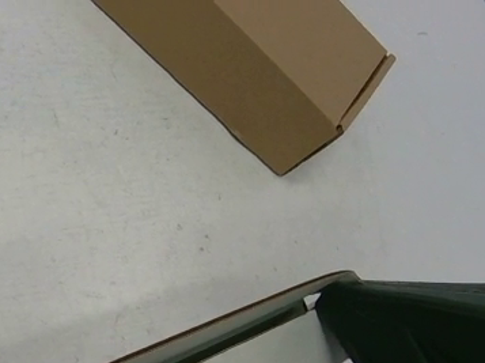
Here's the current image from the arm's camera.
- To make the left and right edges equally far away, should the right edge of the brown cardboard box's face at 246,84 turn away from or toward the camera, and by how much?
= Turn it 23 deg away from the camera.
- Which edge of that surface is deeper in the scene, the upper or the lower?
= Lower.
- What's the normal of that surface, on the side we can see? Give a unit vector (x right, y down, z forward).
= x=-0.37, y=0.52, z=-0.77
